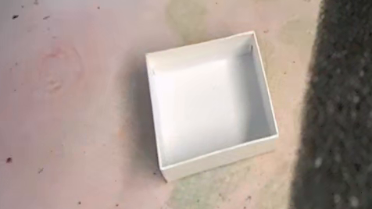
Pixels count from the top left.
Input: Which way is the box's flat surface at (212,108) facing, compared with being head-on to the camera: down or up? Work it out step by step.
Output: Normal (right, down, forward): x=-0.10, y=-0.33, z=-0.94
Result: up
